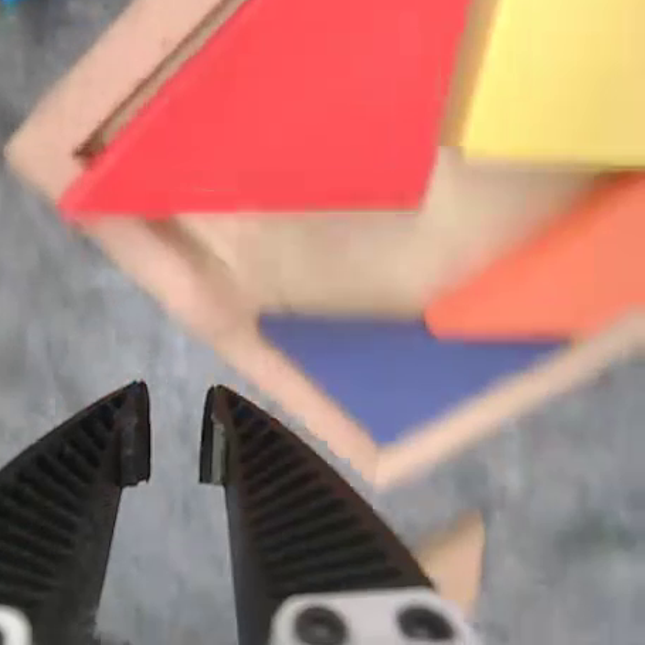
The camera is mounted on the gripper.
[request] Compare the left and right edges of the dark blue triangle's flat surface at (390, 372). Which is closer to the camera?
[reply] Left.
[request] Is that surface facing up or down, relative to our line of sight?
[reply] Down.
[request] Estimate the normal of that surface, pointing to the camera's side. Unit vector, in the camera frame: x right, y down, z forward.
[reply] (0.15, 0.56, -0.82)
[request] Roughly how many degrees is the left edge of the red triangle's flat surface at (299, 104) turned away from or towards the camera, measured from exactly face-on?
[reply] Towards by 9 degrees.
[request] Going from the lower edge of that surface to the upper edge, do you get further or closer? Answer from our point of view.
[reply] Closer.
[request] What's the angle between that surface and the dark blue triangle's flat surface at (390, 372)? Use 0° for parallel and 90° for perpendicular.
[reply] 1 degree.
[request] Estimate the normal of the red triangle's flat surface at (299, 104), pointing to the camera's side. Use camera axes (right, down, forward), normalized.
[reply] (0.17, 0.56, -0.81)
